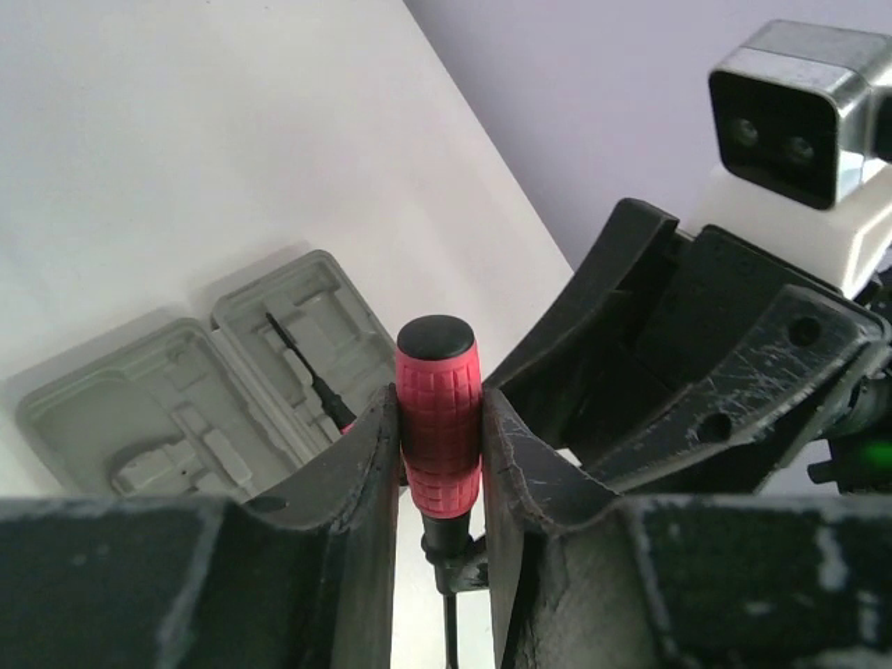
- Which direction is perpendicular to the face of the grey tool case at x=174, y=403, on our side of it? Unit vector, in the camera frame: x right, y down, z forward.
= (0.57, -0.37, -0.74)
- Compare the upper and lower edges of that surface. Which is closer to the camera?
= The lower edge
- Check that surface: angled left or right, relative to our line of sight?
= Right
